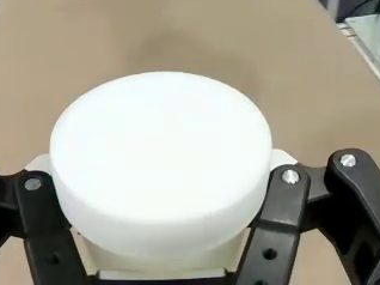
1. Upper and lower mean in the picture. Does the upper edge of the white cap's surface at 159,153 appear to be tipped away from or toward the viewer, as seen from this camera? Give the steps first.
Normal (right, down, forward): [-0.01, -0.66, -0.75]
Result: Away from the viewer
